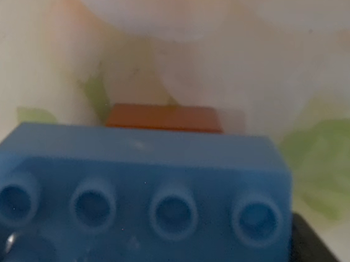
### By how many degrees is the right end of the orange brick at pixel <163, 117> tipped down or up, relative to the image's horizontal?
down by 3°

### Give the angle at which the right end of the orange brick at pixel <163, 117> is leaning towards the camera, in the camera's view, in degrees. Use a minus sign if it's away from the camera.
-1

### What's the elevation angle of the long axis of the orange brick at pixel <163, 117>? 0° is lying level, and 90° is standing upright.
2°

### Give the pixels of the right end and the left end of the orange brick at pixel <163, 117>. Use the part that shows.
<222, 120> and <105, 114>

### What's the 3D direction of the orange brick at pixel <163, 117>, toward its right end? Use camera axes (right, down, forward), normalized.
(1.00, 0.03, 0.04)

